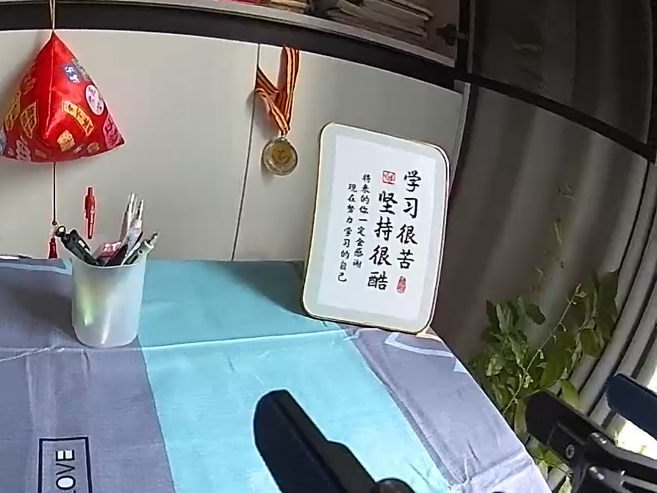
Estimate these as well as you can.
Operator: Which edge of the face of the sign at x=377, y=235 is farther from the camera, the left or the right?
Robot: The right edge.
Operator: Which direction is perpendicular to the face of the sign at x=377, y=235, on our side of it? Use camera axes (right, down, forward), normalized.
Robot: x=0.28, y=-0.01, z=-0.96
